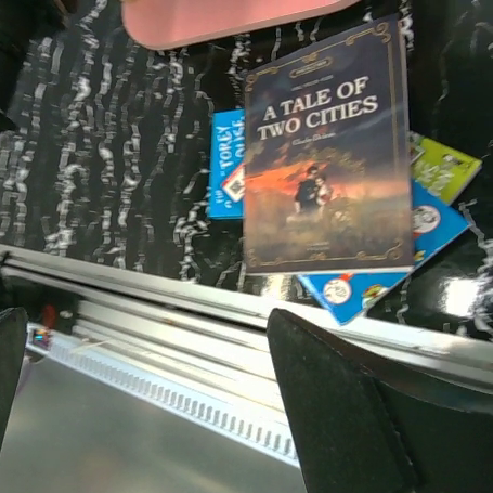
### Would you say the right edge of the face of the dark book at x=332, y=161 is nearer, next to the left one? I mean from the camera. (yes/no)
Yes

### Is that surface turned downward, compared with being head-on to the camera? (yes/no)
No

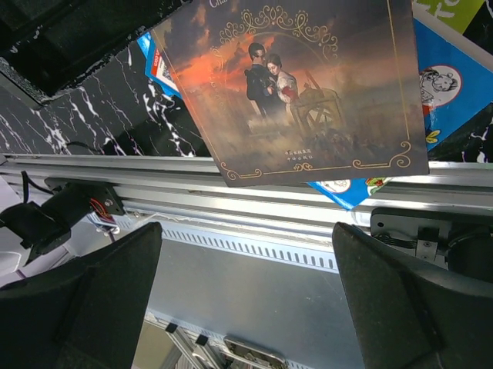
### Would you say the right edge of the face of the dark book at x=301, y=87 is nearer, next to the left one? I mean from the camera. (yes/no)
Yes

